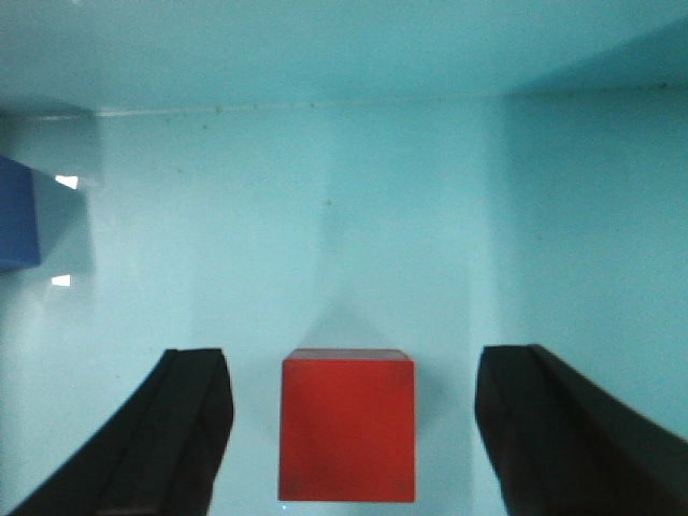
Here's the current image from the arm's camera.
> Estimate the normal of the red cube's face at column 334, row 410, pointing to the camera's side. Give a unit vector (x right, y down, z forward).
[0.05, -0.11, -0.99]
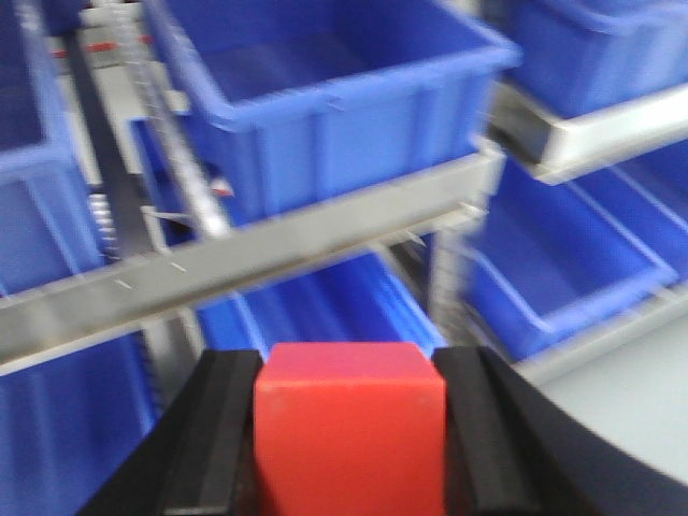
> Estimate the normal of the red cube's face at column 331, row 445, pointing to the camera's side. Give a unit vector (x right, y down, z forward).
[0.07, 0.23, -0.97]
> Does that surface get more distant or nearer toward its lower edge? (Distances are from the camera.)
More distant
